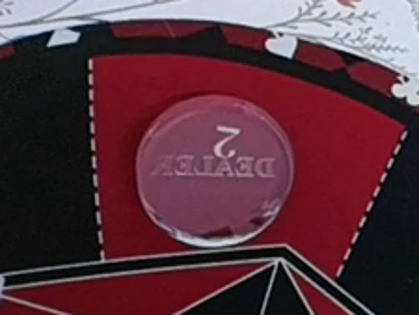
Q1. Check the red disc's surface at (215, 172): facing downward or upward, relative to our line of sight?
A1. up

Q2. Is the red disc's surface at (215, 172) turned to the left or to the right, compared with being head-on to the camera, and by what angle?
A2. 5° right

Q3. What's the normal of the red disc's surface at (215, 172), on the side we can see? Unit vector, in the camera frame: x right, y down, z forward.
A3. x=0.07, y=-0.40, z=-0.92

